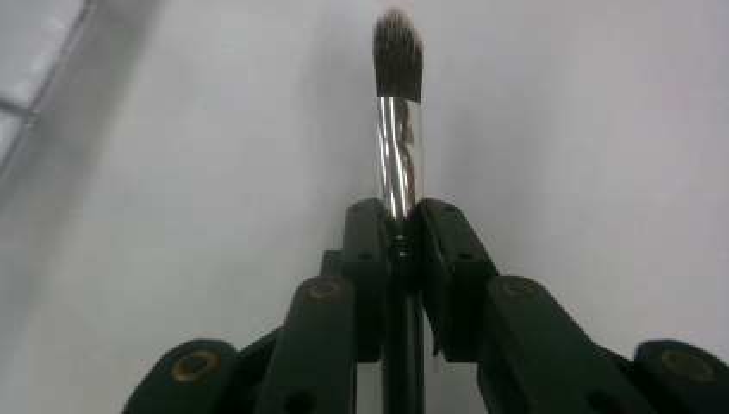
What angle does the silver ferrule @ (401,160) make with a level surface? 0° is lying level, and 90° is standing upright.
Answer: 18 deg
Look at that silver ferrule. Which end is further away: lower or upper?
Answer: lower
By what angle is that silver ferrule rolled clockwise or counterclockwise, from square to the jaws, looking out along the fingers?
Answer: 2 deg CCW
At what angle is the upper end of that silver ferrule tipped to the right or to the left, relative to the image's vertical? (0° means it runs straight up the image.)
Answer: 0 deg
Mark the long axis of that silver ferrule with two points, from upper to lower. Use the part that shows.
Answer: (400,96) and (401,221)
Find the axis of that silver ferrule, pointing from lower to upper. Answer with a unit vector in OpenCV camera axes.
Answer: [-0.03, -0.96, -0.26]
